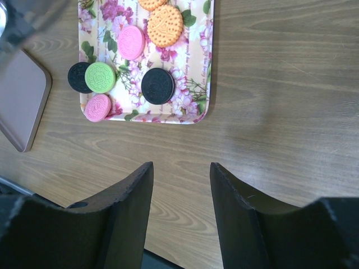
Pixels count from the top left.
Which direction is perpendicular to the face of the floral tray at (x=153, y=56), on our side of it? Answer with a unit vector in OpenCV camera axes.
(-0.46, 0.09, -0.88)
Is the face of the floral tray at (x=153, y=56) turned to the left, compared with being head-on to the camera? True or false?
True
